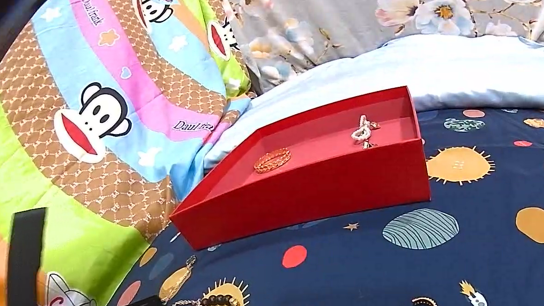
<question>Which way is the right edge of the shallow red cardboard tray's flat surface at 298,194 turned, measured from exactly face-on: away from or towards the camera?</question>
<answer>towards</answer>
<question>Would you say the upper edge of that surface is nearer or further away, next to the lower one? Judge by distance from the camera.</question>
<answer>nearer</answer>
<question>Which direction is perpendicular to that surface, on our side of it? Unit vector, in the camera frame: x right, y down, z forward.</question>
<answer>[-0.31, 0.45, -0.84]</answer>
